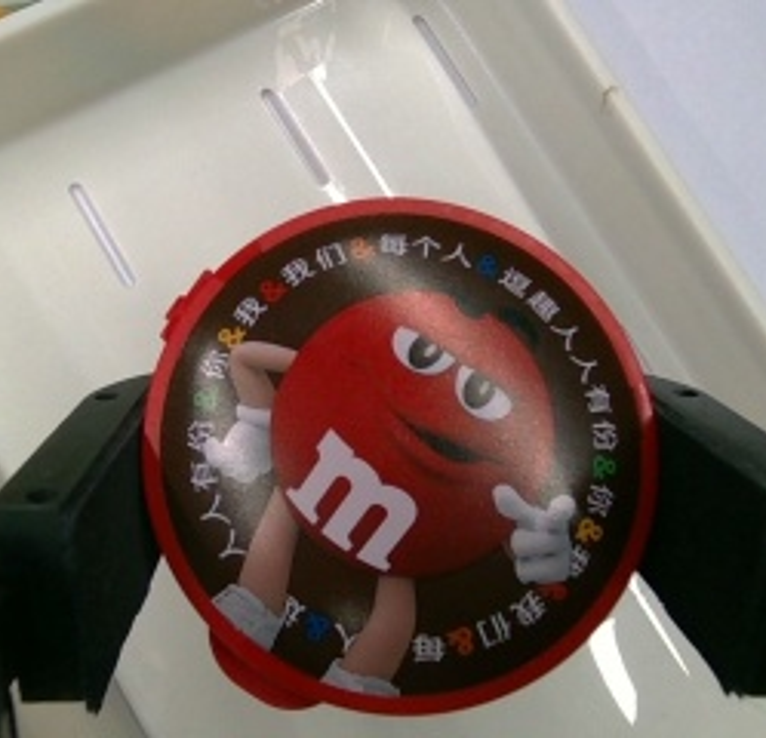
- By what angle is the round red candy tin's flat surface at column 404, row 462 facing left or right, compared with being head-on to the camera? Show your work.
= Normal (right, down, forward): [0.08, -0.12, -0.99]
Result: 7 deg right.
